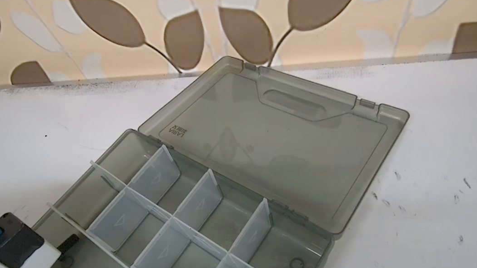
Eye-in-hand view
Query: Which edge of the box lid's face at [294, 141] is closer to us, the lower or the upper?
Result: Lower
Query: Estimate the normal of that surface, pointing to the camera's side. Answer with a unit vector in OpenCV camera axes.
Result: x=-0.17, y=-0.70, z=-0.70
